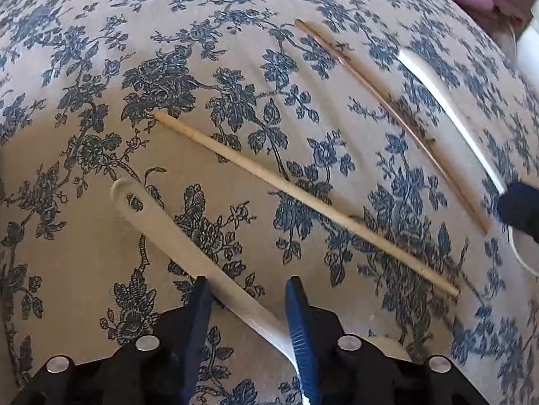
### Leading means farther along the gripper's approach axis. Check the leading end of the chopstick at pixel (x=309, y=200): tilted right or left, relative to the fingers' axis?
left

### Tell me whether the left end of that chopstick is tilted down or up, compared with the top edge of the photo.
up

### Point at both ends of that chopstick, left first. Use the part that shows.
(x=153, y=114) and (x=458, y=293)

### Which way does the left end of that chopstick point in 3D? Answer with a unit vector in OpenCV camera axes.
[-0.86, -0.50, 0.09]

